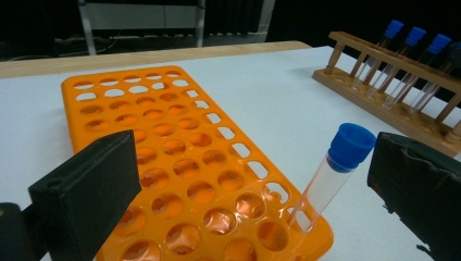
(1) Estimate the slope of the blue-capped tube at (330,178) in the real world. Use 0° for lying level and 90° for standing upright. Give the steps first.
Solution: Ends: upper (363,127); lower (296,227)
Axis, lower to upper (right, down, forward): [0.14, -0.75, -0.64]
Up: [0.16, -0.77, -0.62]
Result: 88 degrees.
